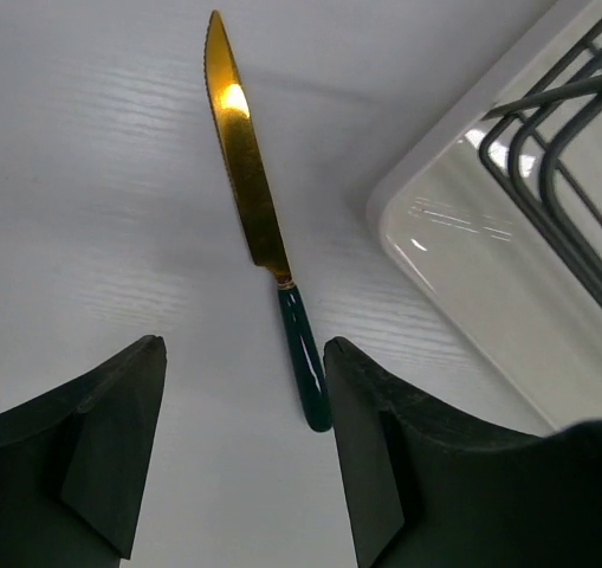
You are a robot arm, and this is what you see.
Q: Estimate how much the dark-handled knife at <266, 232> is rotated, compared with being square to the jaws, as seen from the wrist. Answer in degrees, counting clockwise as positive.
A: -20
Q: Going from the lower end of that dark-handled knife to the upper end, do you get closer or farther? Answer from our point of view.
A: closer
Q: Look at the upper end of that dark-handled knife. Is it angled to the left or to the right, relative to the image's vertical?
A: to the left
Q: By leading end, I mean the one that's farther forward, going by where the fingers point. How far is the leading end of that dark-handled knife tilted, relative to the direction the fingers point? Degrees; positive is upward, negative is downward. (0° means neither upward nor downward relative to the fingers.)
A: 58
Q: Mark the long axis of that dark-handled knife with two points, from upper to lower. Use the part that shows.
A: <199, 16> and <328, 430>
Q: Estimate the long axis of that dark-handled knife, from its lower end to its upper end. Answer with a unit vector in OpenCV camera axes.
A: [-0.27, -0.91, -0.32]
